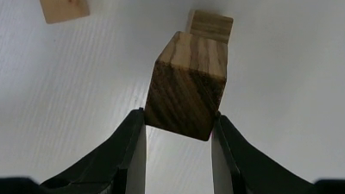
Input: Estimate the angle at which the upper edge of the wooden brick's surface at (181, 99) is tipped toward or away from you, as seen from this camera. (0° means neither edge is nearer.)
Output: toward me by 22°
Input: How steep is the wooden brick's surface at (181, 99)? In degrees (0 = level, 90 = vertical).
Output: 12°
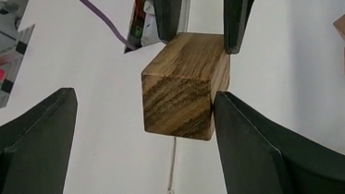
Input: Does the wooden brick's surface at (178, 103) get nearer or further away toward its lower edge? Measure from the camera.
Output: further away
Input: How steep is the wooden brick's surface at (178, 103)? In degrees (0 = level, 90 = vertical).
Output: 49°
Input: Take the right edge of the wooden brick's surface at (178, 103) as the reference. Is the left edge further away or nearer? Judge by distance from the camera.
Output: further away
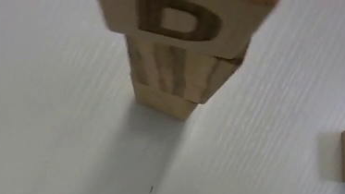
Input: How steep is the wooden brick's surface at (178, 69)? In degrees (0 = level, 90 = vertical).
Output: 89°
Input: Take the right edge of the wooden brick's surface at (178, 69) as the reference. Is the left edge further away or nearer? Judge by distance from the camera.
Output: further away
